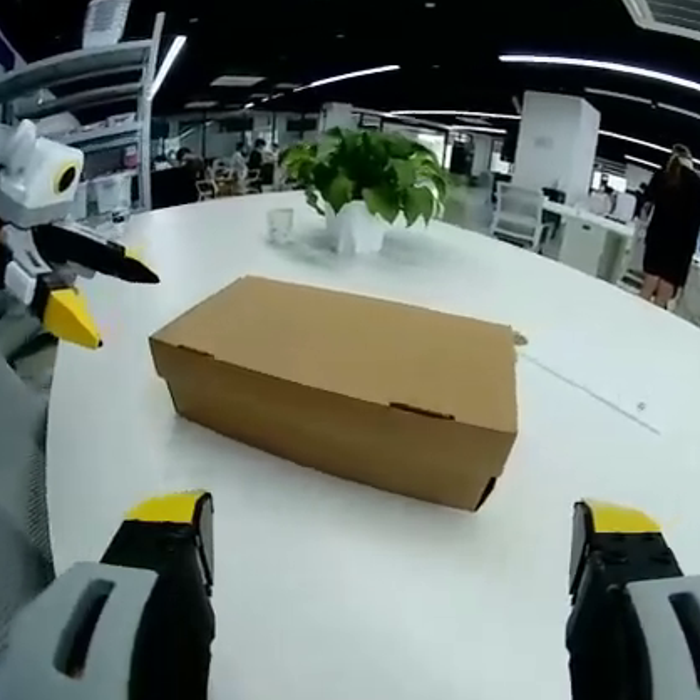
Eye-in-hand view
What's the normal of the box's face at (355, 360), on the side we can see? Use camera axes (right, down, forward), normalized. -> [0.03, -0.85, -0.53]
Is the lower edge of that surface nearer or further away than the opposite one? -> nearer
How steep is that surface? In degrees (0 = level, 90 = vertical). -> 0 degrees
